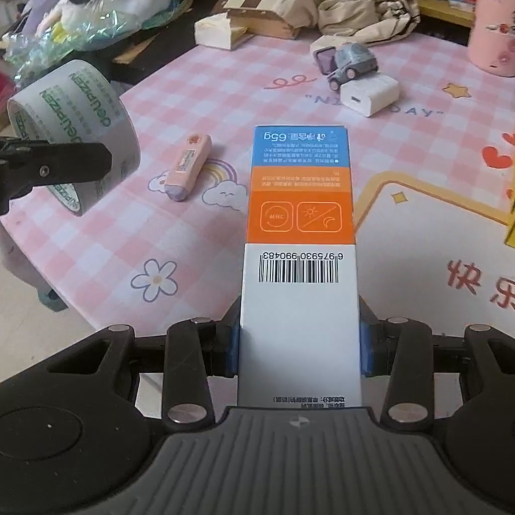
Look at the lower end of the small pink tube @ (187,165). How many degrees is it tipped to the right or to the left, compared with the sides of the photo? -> left by 25 degrees
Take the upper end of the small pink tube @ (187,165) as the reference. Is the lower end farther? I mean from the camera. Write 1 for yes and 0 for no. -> 0
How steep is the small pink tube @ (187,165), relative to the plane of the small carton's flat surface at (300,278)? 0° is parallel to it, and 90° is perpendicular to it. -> 5 degrees
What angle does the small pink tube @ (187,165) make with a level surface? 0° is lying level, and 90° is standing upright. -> 6 degrees
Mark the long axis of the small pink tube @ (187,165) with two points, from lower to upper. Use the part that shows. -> (171,199) and (202,132)
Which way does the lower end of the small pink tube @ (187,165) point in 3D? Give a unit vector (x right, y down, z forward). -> x=-0.24, y=0.88, z=-0.41
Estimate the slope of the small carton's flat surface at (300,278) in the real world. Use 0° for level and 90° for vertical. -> 13 degrees
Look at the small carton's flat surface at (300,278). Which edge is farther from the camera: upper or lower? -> upper
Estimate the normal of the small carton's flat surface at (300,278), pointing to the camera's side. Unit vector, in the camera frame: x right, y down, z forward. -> x=-0.09, y=-0.36, z=-0.93
